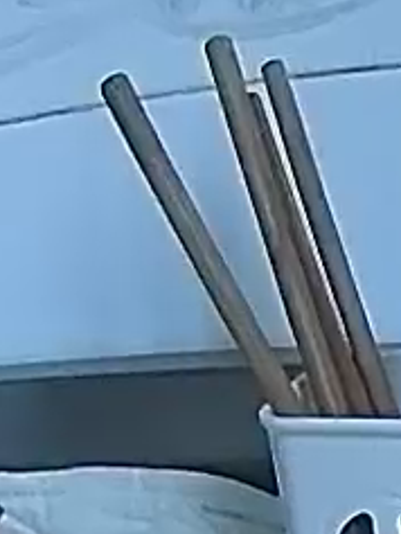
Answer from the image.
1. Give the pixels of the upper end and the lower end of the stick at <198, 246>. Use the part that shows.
<109, 75> and <292, 416>
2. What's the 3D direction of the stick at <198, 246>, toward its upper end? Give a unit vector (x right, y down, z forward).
x=-0.49, y=-0.86, z=-0.15
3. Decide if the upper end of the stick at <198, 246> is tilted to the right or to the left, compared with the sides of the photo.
Left
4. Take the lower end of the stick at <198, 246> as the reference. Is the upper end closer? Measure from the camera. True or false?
True
